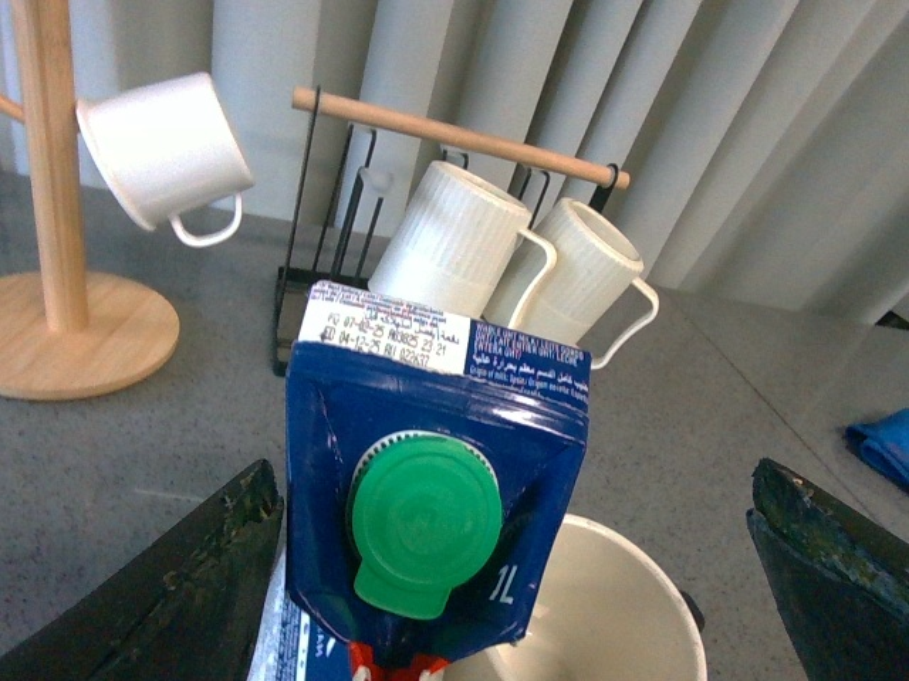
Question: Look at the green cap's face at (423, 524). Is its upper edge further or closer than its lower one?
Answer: Closer.

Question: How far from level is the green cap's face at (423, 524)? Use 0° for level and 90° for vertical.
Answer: 64°.

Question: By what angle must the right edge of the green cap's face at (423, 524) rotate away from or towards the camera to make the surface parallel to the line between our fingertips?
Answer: Turn it towards the camera by 4°.

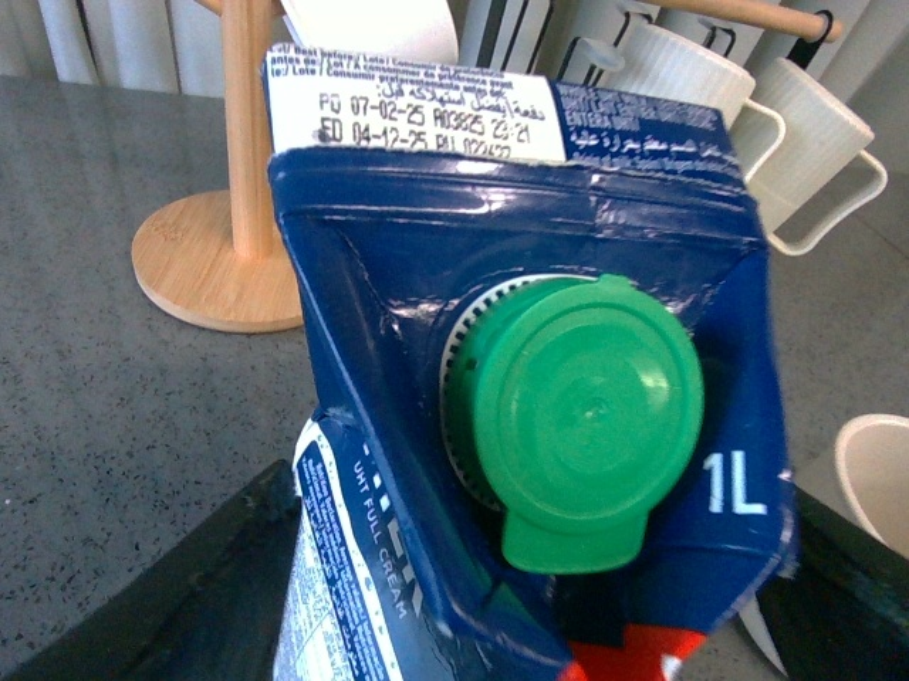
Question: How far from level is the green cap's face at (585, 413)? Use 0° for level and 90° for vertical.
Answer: 48°.

